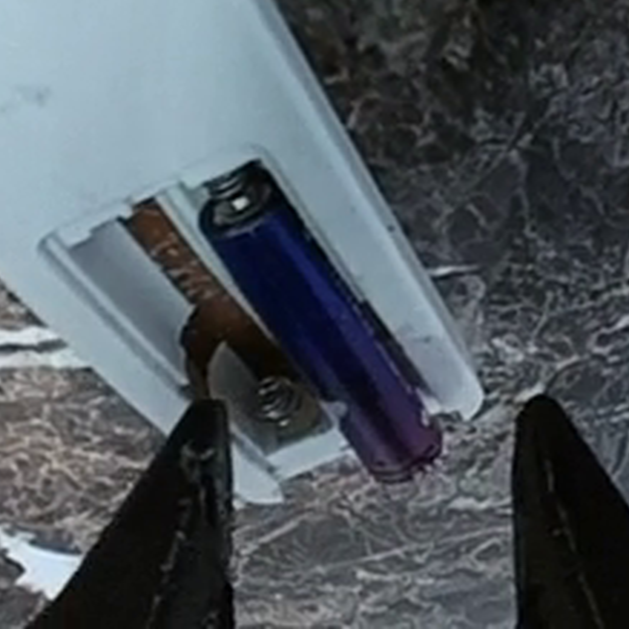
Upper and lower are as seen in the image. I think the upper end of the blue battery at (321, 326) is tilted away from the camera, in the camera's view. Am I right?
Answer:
no
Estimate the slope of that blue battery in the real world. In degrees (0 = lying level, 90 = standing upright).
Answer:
13 deg
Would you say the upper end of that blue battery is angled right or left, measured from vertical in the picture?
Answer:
left
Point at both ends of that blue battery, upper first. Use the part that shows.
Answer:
(225, 179) and (421, 470)
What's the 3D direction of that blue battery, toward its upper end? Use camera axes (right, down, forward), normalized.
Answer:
(-0.44, -0.66, -0.61)
